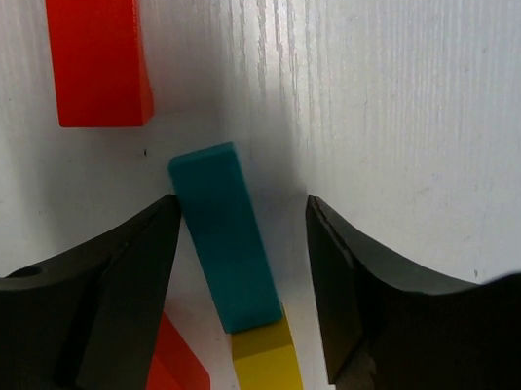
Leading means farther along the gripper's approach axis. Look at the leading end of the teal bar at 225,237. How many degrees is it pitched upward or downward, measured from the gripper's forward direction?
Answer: upward by 54°
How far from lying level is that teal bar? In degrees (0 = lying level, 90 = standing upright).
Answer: 2°
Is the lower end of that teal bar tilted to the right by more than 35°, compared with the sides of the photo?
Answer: no
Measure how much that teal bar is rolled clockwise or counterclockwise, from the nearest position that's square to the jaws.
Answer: counterclockwise by 18°
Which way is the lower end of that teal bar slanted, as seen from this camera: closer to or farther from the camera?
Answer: farther from the camera
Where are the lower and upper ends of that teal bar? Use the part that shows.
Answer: 253,330 and 199,150
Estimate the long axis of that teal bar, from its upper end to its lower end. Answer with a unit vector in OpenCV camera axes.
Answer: x=0.24, y=0.91, z=0.33
